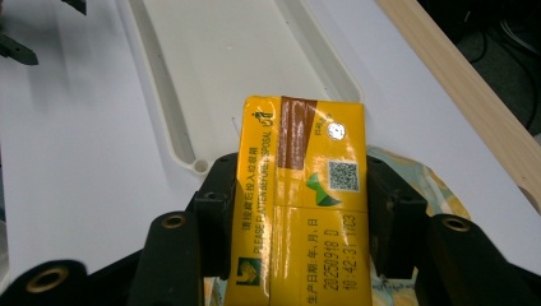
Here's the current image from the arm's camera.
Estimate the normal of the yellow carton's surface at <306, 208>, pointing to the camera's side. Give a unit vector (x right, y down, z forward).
(0.00, -0.36, -0.93)
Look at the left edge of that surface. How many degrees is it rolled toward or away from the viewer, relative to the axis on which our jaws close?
1 degree away
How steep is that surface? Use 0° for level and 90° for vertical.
4 degrees
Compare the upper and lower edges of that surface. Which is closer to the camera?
lower
